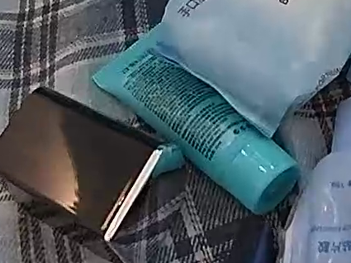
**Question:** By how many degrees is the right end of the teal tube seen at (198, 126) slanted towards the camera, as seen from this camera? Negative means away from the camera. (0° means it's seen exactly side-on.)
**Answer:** 30

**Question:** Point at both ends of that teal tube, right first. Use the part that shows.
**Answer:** (286, 198) and (113, 50)

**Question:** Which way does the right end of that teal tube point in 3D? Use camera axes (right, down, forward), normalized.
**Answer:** (0.65, 0.57, -0.50)

